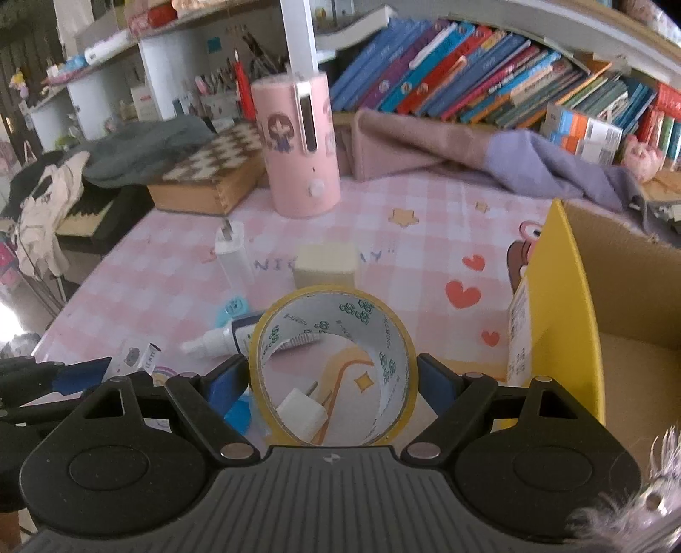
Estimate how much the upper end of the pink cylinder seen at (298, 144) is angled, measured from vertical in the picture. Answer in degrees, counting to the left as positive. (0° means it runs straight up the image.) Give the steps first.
Ends: upper (289, 73); lower (308, 217)
Result: 7
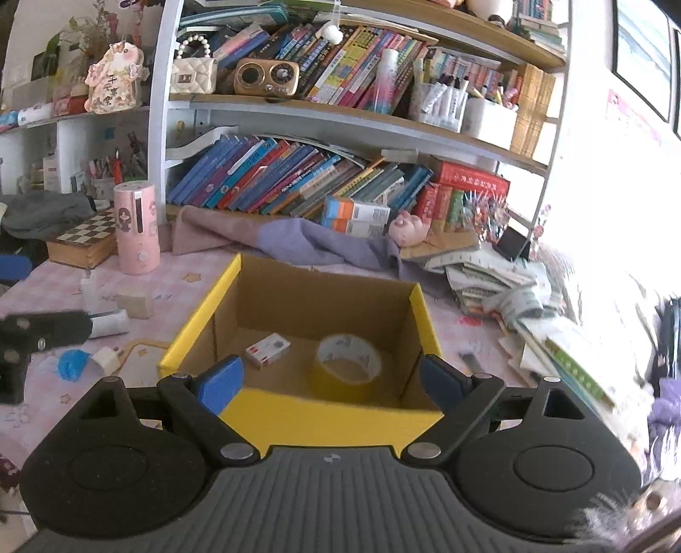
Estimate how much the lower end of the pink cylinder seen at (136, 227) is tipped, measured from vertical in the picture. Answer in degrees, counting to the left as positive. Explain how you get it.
Ends: lower (139, 274); upper (136, 181)
Result: -2
